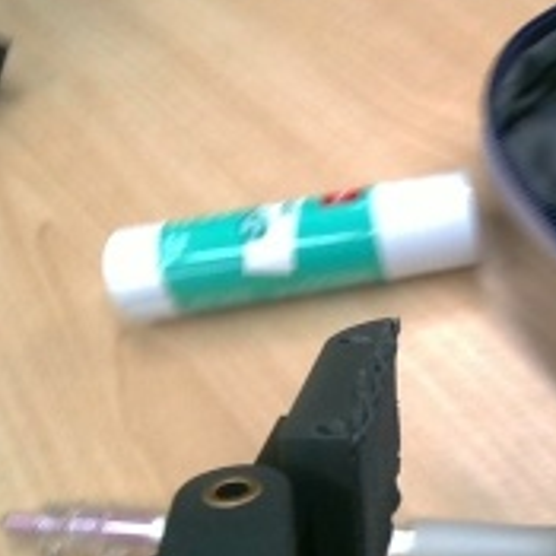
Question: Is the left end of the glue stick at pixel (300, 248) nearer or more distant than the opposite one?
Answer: More distant

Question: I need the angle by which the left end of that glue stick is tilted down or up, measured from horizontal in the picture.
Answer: Down by 10°

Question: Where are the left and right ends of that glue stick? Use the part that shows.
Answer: (104, 281) and (476, 218)

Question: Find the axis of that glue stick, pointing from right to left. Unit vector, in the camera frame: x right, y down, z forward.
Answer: [-0.96, 0.18, 0.22]

